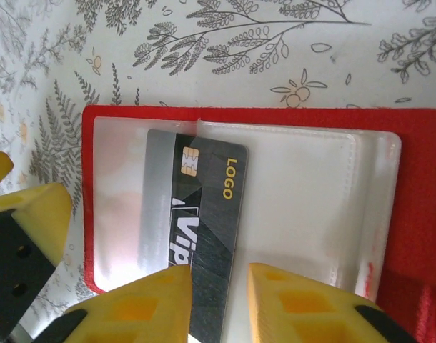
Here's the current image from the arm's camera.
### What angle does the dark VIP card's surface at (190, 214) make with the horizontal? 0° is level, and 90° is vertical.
2 degrees

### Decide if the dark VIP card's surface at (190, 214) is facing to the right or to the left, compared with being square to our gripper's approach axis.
Left

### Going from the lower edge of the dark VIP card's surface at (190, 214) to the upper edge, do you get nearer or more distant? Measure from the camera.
Nearer

